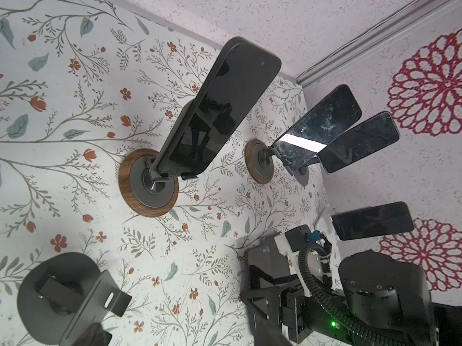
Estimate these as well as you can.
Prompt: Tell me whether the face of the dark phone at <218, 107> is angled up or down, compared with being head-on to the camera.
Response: Down.

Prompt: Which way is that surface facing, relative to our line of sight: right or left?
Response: Right.

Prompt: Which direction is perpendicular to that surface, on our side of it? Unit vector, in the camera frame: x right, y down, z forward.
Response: x=0.50, y=0.76, z=-0.41

